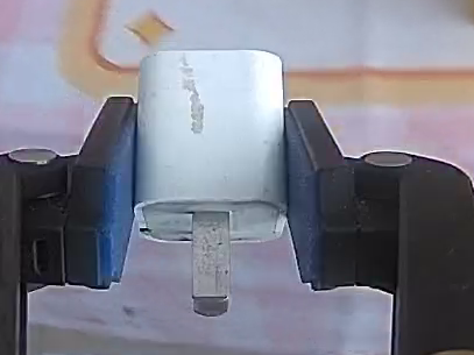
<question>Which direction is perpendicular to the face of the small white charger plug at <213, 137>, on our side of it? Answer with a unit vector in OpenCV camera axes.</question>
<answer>x=0.08, y=-0.29, z=-0.95</answer>
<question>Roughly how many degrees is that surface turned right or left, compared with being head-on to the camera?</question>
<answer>3 degrees right</answer>
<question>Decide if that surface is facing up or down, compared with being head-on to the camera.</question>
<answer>up</answer>
